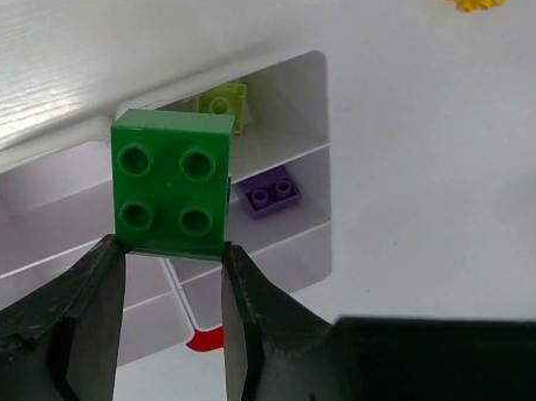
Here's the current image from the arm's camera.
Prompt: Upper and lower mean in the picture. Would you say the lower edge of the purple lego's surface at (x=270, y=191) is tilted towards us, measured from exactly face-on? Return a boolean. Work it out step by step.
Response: Normal (right, down, forward): (0.05, -0.42, -0.91)
Result: True

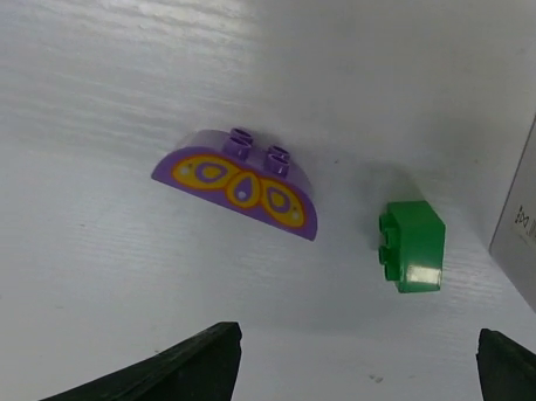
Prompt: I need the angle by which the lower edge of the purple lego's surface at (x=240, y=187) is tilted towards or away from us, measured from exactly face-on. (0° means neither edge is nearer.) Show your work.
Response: Normal (right, down, forward): (-0.04, 0.30, -0.95)
Result: 16° away

